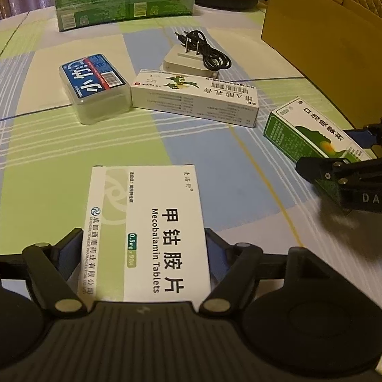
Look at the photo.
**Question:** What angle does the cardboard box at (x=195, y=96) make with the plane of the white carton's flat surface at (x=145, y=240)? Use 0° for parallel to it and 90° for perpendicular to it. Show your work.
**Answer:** Ends: right (x=258, y=110); left (x=131, y=85)
Axis, left to right (right, down, forward): (0.98, 0.22, 0.01)
Other normal: (0.11, -0.57, -0.82)
Result: 2°

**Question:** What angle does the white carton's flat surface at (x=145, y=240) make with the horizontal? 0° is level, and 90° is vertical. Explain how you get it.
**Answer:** Normal (right, down, forward): (0.11, -0.57, -0.82)
Up: (0.14, -0.54, -0.83)
Result: 3°

